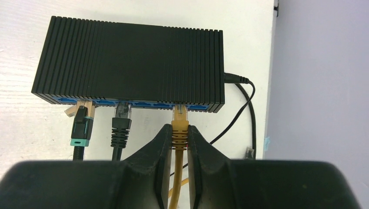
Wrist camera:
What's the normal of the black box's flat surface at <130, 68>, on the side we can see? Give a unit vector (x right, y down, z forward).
(0.12, -0.19, -0.97)

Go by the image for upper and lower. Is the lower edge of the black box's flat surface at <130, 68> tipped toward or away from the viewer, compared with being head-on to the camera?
Toward

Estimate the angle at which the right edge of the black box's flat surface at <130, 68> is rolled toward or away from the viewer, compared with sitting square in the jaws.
Away by 6°

